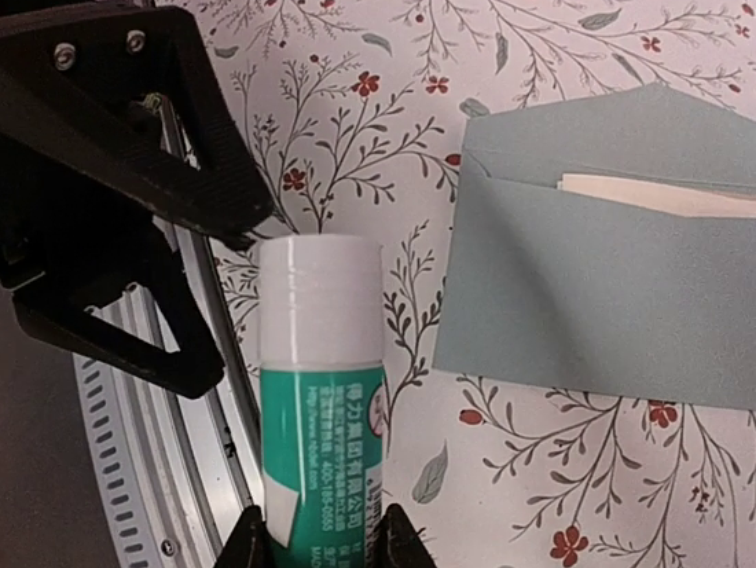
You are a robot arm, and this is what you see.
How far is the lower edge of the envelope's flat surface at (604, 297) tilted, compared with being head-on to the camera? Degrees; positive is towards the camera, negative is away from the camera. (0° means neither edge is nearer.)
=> 14
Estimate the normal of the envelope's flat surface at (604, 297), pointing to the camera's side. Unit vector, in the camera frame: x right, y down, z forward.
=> x=-0.26, y=-0.26, z=-0.93
